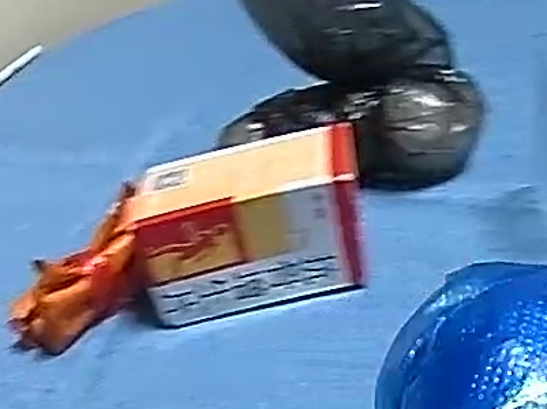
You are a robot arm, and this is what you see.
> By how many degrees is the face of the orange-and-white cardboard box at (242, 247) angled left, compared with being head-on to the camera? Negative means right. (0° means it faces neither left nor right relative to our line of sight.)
3
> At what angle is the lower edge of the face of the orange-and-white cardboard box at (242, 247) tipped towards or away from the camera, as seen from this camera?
31 degrees away from the camera
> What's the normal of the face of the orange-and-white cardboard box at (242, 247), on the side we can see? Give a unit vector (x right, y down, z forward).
x=-0.02, y=0.47, z=-0.88
